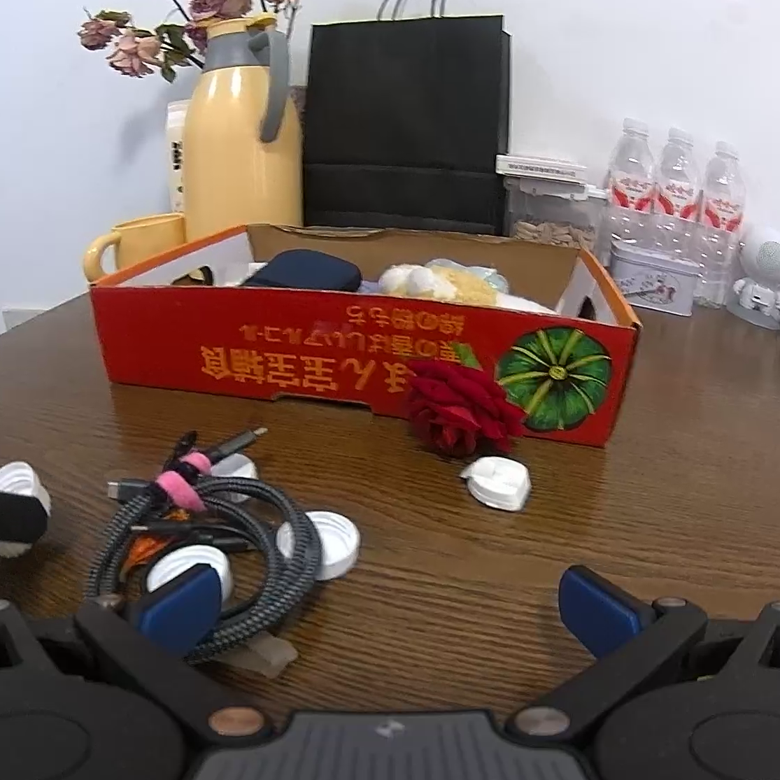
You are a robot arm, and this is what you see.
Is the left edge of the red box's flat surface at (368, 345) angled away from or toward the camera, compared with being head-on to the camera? away from the camera
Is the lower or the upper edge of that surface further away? the lower edge
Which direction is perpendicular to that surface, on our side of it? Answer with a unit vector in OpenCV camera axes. [-0.22, 0.48, -0.85]
